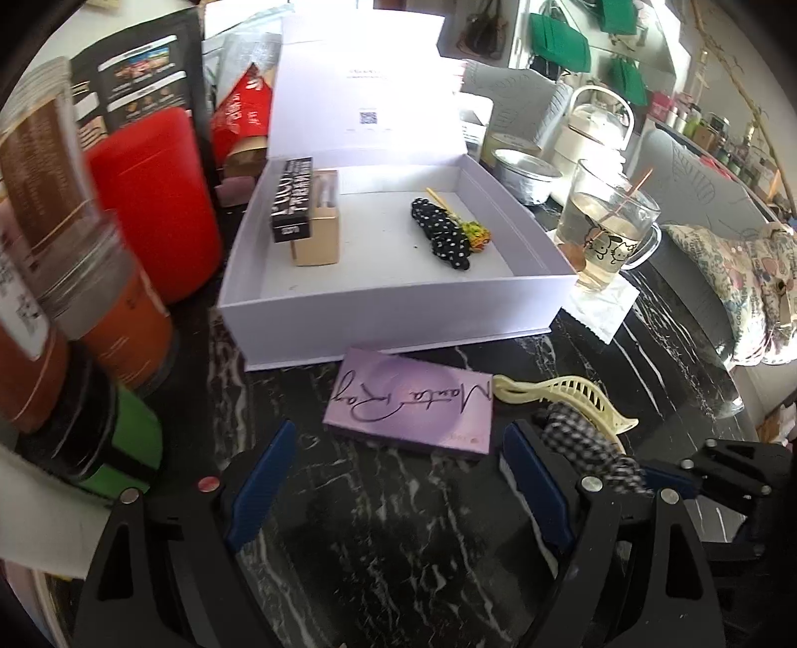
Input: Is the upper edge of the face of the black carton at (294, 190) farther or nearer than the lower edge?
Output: farther
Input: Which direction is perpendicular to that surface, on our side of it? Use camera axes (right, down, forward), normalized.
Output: [0.04, -0.63, -0.77]
